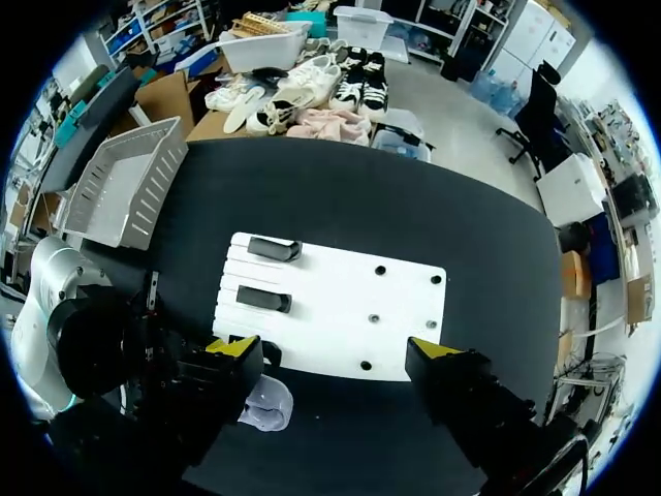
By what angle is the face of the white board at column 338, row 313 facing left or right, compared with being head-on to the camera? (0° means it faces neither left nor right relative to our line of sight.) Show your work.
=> Normal (right, down, forward): [0.04, -0.28, -0.96]
Result: Right by 4°.
